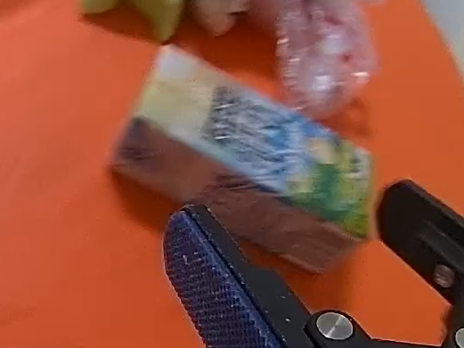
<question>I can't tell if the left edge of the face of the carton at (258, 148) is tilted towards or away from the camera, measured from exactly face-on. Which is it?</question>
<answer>towards</answer>
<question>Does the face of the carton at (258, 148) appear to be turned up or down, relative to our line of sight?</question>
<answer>up</answer>
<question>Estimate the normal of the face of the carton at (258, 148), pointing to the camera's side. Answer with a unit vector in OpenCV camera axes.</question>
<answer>x=0.45, y=-0.48, z=-0.75</answer>
